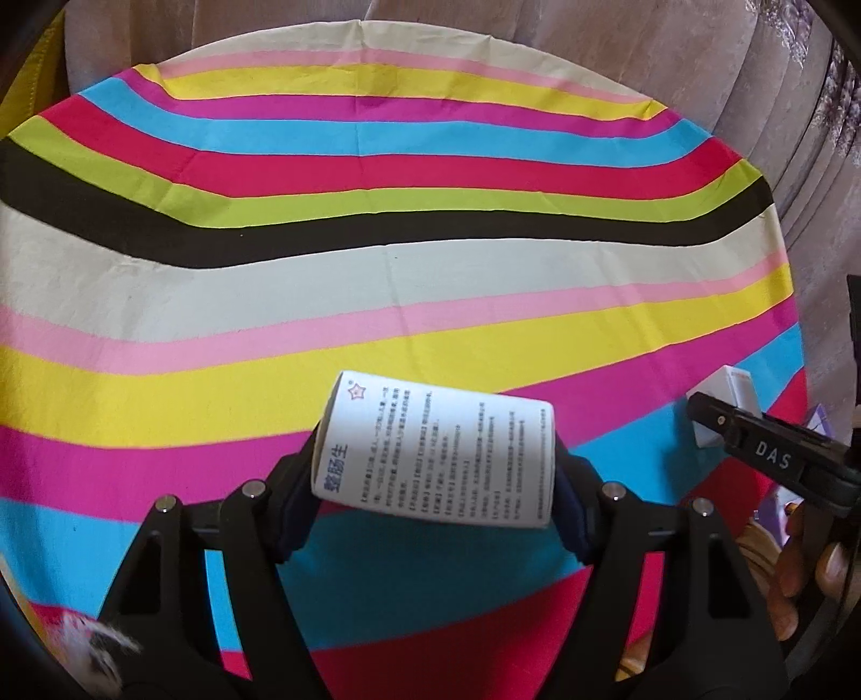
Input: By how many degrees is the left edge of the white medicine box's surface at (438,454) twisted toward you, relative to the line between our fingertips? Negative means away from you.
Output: 6
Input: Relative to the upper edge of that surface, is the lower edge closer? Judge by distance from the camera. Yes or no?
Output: yes
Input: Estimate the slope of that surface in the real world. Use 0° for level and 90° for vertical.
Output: 6 degrees
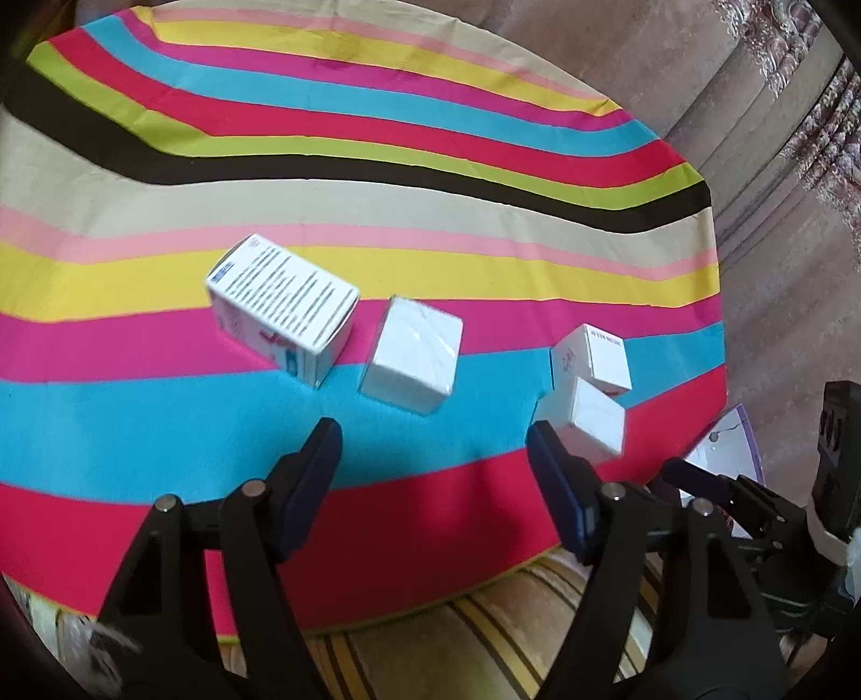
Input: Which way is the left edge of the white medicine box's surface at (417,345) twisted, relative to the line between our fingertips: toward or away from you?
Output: toward
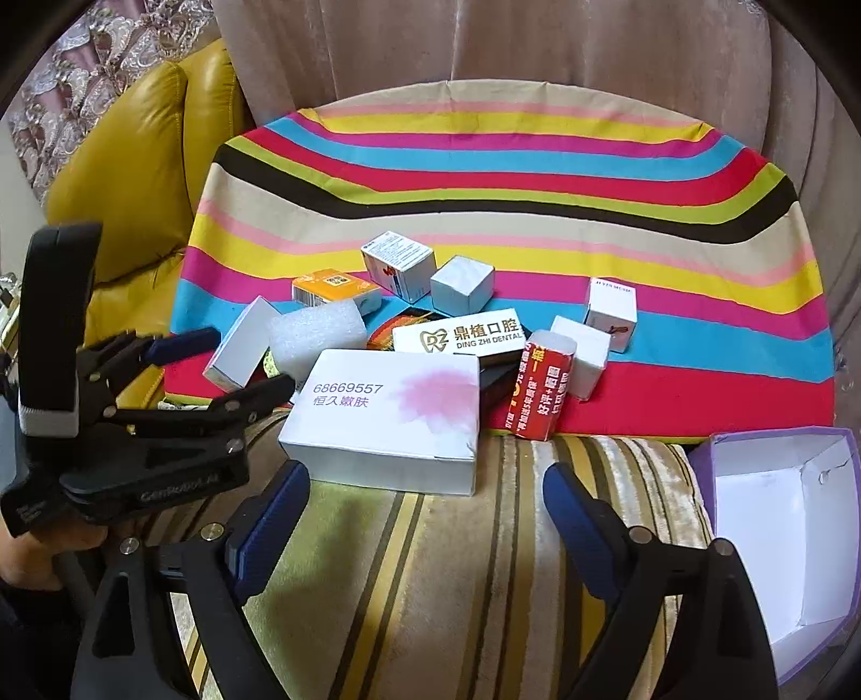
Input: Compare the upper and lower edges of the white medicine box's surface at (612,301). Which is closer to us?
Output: lower
